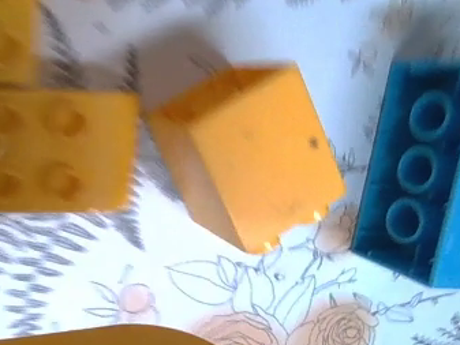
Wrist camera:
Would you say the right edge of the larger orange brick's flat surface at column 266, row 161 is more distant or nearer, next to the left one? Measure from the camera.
more distant
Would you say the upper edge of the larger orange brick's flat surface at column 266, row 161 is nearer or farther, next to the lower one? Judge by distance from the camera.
nearer
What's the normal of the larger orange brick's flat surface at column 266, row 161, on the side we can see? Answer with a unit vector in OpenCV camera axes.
[0.48, 0.18, -0.86]
